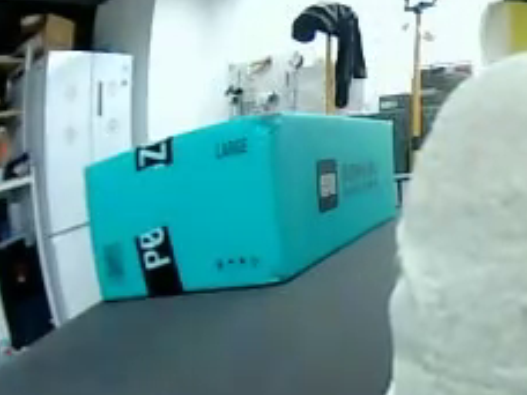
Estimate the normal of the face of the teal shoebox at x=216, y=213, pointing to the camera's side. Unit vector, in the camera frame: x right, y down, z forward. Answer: x=-0.49, y=0.12, z=-0.87
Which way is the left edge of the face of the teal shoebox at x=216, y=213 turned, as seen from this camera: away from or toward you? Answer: away
